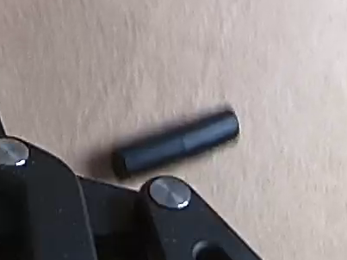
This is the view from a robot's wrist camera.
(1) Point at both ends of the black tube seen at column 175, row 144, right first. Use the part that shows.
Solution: column 237, row 120 and column 112, row 166
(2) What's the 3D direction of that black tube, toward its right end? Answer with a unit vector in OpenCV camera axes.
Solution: x=0.85, y=-0.26, z=0.46
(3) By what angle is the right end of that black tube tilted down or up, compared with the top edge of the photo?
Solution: up by 20 deg
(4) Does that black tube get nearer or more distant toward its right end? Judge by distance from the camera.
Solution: more distant
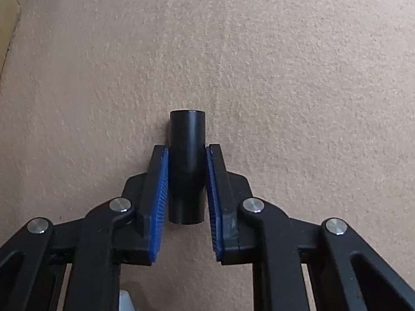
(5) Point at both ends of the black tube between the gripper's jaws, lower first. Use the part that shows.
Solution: column 185, row 224 and column 186, row 109
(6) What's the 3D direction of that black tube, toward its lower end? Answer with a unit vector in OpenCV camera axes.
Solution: x=-0.01, y=1.00, z=0.08
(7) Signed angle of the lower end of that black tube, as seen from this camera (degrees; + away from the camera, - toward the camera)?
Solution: 7
